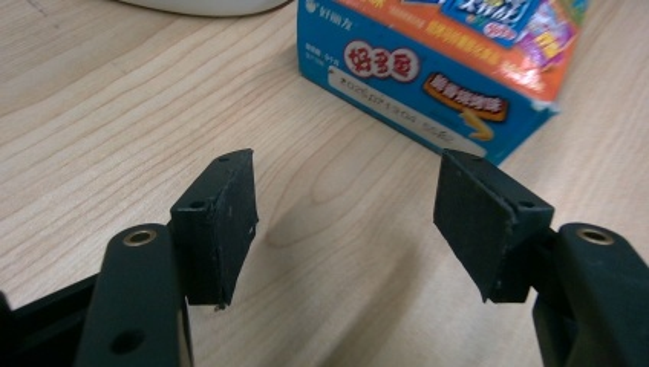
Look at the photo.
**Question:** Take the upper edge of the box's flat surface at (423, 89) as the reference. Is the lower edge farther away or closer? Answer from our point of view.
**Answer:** Farther away

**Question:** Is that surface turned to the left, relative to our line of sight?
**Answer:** Yep

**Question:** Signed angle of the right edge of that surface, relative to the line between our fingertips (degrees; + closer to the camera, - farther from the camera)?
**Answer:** 35

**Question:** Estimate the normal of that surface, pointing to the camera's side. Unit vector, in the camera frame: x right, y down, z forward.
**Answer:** x=-0.58, y=0.68, z=-0.45

